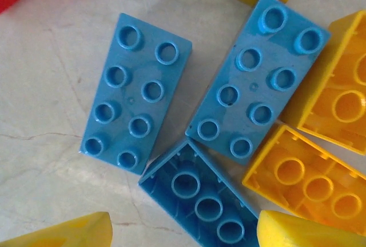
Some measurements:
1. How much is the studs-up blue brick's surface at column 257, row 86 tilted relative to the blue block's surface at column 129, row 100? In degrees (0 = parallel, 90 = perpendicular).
3 deg.
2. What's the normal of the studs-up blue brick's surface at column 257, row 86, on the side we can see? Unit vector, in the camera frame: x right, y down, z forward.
(-0.08, 0.18, -0.98)
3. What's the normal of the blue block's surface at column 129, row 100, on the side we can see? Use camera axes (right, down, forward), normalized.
(-0.03, 0.16, -0.99)
